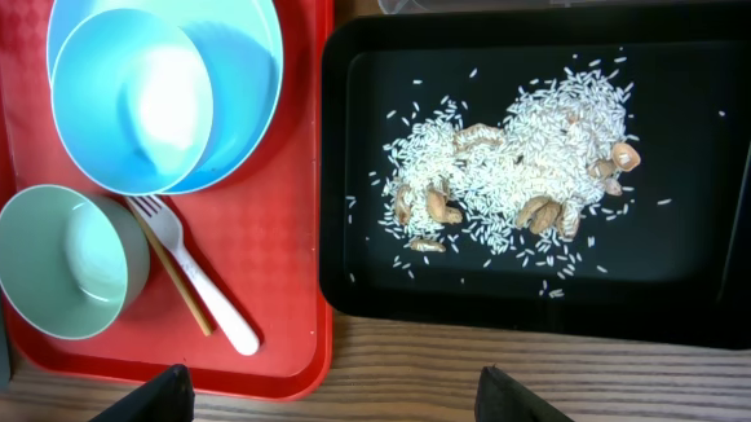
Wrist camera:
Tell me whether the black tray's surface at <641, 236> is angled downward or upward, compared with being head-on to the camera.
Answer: Down
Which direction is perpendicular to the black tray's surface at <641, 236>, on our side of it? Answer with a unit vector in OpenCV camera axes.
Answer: x=-0.10, y=0.13, z=-0.99
